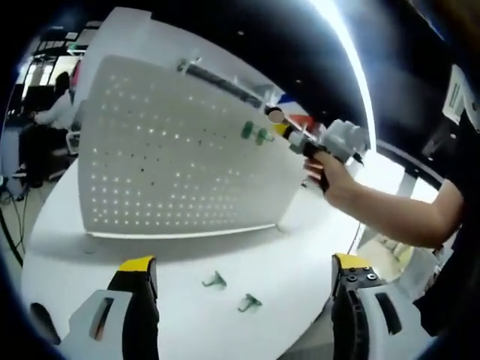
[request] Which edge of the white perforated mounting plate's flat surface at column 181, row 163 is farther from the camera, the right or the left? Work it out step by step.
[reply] Normal (right, down, forward): x=0.56, y=0.44, z=-0.70
Result: right
